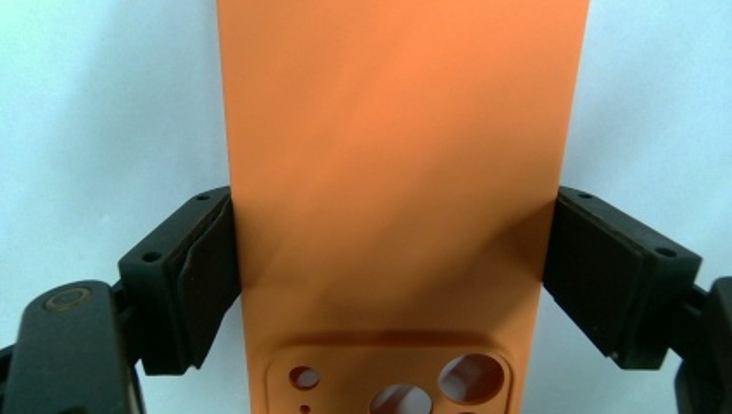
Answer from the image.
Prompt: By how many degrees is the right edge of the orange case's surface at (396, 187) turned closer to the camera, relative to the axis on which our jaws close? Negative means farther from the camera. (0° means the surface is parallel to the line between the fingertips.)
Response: -1

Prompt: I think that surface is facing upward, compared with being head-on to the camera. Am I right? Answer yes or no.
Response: no

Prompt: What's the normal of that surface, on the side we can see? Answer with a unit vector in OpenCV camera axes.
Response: [0.01, 0.27, -0.96]

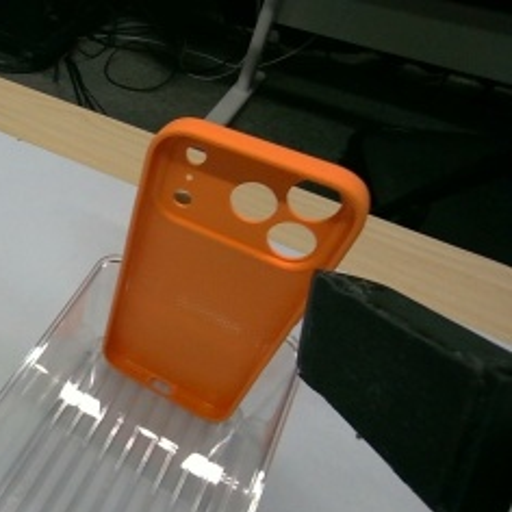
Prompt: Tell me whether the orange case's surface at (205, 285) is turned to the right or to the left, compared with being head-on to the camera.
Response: to the left

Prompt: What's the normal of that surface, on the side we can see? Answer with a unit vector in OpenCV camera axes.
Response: [-0.25, 0.56, -0.79]

